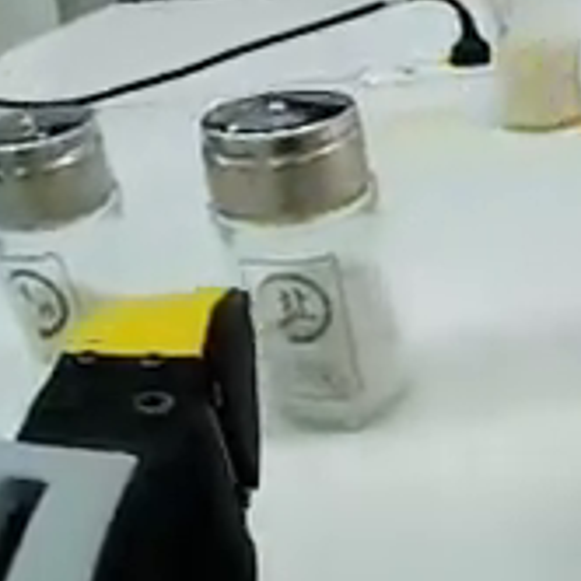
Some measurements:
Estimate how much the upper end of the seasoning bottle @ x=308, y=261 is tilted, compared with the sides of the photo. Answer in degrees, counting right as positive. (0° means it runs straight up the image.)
-13
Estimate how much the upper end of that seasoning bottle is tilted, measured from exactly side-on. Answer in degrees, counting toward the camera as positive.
26
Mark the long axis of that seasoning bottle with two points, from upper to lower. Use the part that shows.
x=274, y=91 and x=355, y=428
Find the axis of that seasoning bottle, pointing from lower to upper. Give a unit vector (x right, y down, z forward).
(-0.20, -0.88, -0.44)
